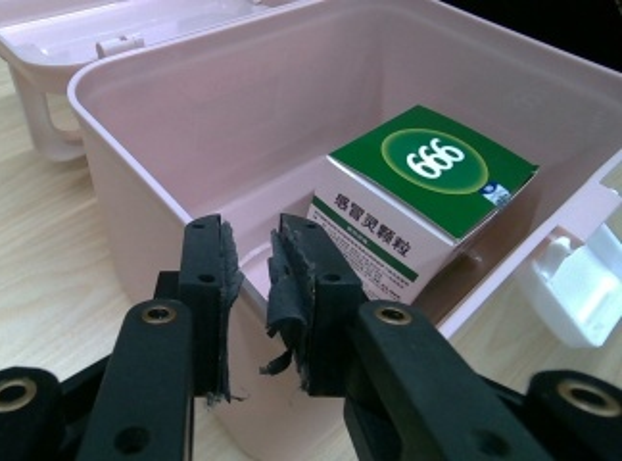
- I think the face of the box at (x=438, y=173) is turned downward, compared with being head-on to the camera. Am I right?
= no
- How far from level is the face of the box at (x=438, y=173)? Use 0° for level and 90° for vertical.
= 1 deg
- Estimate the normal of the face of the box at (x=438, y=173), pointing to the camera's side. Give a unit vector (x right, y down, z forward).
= [0.20, -0.65, -0.74]
